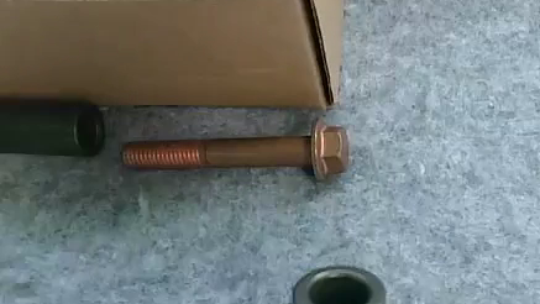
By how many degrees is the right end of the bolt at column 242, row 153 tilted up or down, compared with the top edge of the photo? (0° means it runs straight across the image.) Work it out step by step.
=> Ends: right column 348, row 150; left column 122, row 157
Result: 2 deg up
